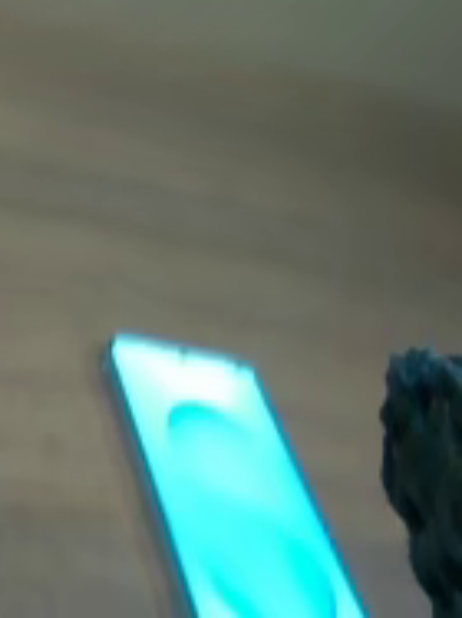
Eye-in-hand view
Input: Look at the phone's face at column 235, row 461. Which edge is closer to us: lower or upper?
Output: lower
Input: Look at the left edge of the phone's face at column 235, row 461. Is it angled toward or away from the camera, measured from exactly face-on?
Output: toward
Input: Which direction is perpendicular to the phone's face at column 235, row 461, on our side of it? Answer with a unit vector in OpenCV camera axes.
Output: x=0.50, y=-0.68, z=-0.54
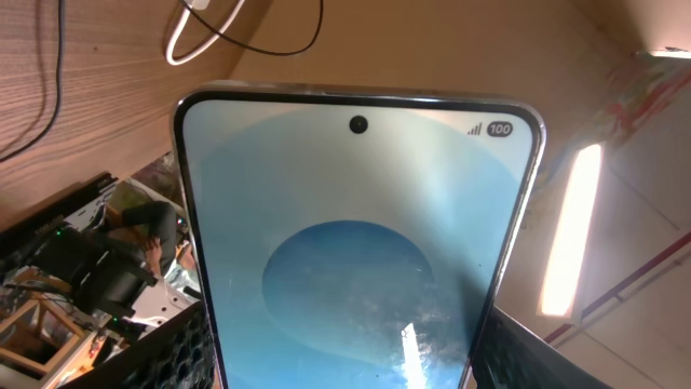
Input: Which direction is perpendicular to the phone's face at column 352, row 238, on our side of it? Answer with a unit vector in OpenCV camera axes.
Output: x=-0.02, y=0.40, z=-0.92
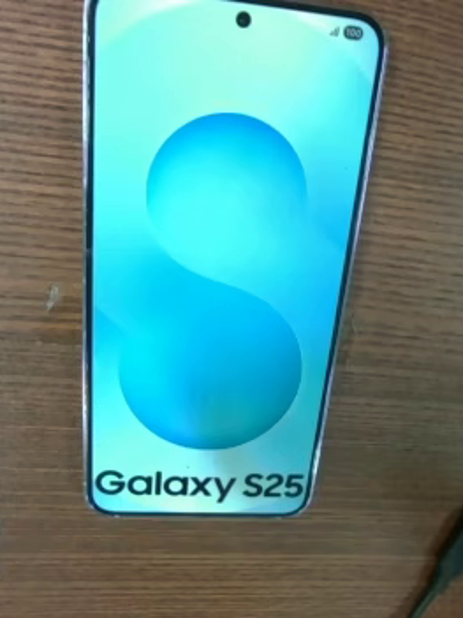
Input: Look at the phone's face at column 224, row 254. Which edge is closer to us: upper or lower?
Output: upper
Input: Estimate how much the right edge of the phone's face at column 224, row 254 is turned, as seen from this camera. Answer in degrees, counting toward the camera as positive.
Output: -3
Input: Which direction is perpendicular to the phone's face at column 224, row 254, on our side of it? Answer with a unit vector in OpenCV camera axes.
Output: x=0.07, y=0.35, z=-0.93
